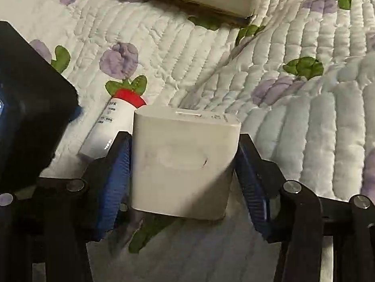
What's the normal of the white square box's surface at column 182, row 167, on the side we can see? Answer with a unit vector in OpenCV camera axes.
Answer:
(0.00, 0.26, -0.96)
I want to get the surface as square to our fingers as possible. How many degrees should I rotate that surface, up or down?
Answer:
Turn it 15 degrees down
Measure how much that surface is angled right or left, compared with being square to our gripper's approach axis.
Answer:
1 degree left
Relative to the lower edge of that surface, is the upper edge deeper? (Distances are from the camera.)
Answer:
No
